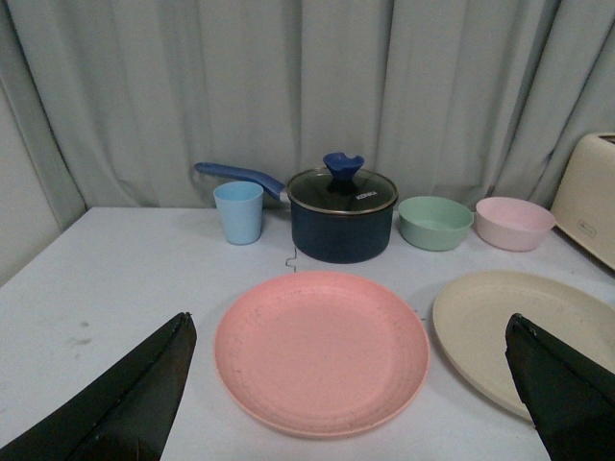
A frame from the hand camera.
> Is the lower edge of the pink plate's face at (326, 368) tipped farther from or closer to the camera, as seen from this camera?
closer
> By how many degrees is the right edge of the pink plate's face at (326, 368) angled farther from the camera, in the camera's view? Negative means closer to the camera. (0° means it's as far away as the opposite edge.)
2
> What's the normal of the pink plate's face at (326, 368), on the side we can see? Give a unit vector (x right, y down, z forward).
[0.00, -0.87, -0.50]
